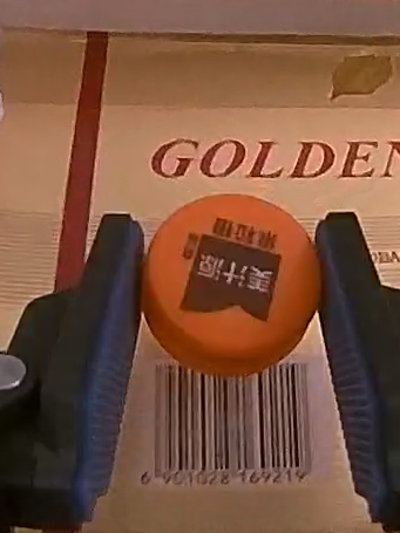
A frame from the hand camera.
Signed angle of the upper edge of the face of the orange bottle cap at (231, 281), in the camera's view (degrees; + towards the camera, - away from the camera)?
-19
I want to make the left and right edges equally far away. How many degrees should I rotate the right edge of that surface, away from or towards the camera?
Turn it 3° towards the camera.
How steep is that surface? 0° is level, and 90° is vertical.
3°.
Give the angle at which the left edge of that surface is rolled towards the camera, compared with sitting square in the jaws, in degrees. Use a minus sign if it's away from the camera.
2
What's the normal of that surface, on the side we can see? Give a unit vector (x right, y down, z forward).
(0.02, -0.34, -0.94)
